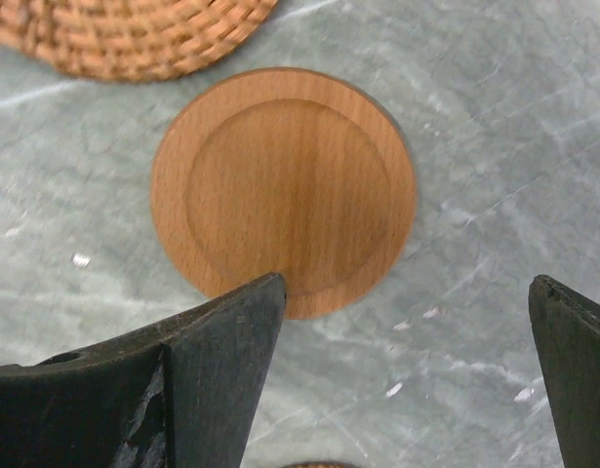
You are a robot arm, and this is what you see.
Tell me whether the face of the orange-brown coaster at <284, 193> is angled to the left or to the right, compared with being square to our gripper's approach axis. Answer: right
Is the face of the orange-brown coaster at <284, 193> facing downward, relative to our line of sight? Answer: yes
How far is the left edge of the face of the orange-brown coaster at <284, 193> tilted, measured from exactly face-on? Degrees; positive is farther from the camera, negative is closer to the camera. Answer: -3
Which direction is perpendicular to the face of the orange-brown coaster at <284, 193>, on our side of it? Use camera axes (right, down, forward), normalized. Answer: (0.09, 0.25, -0.96)
